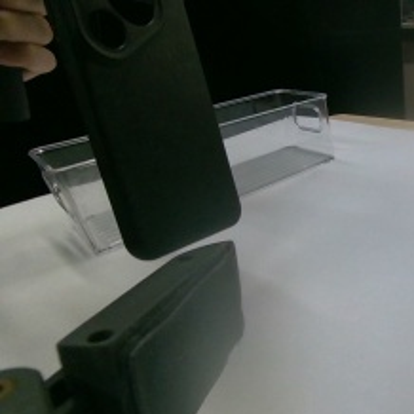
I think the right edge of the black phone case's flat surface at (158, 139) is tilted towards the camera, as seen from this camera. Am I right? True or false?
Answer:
false
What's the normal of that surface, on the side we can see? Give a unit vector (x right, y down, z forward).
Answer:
[0.55, 0.03, -0.84]
